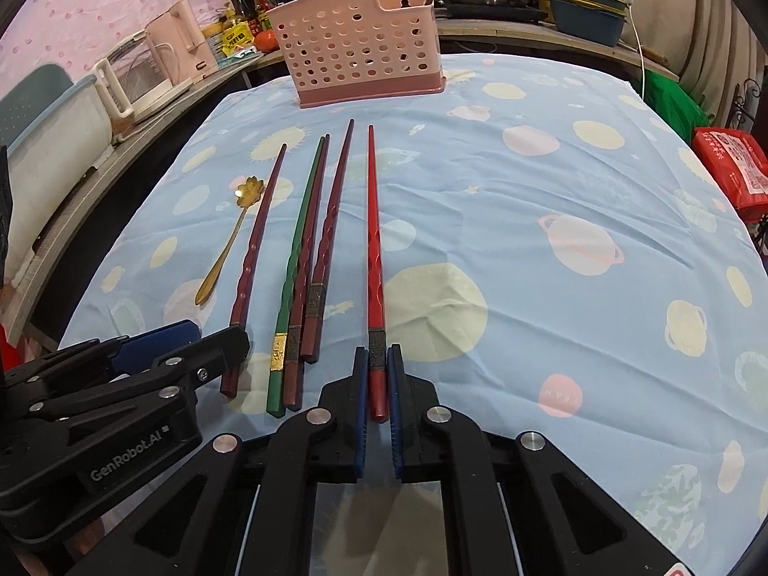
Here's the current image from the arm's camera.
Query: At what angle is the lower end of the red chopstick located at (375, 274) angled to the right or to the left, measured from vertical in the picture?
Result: right by 2°
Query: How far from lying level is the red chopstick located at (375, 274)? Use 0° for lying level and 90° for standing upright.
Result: 2°
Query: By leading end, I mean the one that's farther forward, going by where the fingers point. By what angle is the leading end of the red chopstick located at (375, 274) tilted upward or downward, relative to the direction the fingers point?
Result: up by 37°
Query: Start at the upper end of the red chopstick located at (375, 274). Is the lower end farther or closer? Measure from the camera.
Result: closer
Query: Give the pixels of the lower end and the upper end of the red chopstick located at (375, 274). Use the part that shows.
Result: (380, 423) and (370, 125)
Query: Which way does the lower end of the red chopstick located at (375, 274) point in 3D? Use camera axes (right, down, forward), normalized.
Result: (0.04, 0.80, -0.60)
